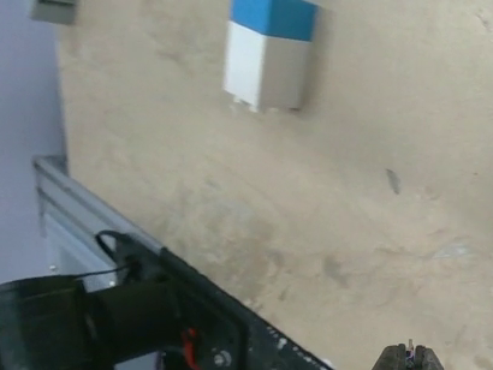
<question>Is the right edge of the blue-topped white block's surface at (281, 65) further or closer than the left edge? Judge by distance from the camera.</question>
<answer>further</answer>
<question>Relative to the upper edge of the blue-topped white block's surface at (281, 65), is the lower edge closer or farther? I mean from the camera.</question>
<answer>farther</answer>
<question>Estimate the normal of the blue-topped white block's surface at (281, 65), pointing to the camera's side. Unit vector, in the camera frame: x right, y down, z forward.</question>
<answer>[0.54, 0.40, -0.74]</answer>
